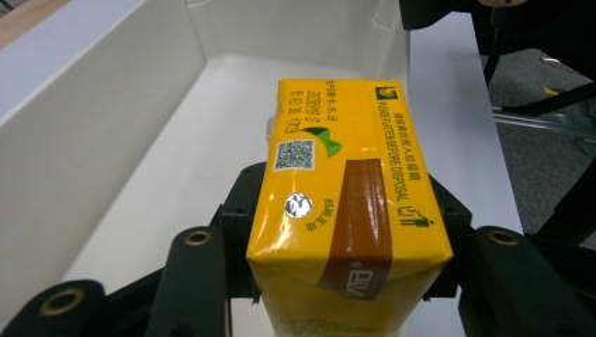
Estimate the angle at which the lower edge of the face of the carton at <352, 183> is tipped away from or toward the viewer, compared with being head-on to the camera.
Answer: 35° toward
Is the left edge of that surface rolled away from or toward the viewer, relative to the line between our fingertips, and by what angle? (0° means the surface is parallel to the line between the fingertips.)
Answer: 1° away
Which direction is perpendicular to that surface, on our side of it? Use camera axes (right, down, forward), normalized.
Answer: [-0.02, -0.60, -0.80]
